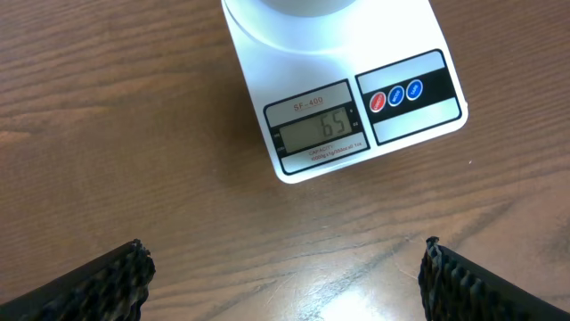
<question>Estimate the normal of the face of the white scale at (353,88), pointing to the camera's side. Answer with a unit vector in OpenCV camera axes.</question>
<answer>(-0.04, 0.00, -1.00)</answer>
